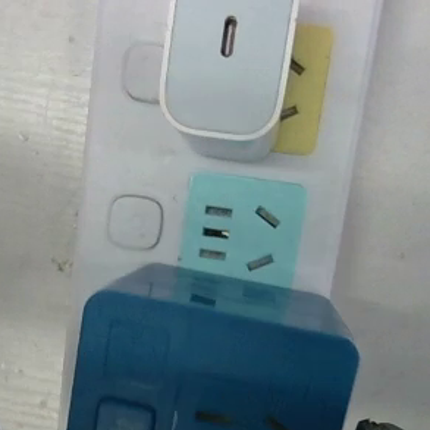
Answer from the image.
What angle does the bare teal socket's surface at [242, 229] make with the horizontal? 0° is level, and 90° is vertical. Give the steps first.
Normal (right, down, forward): (-0.04, -0.04, -1.00)
Up: (-0.08, 0.00, -1.00)
Result: 3 deg
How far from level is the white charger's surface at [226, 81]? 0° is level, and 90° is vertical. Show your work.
Normal (right, down, forward): (-0.06, 0.03, -1.00)
Up: (-0.08, 0.00, -1.00)
Result: 2 deg
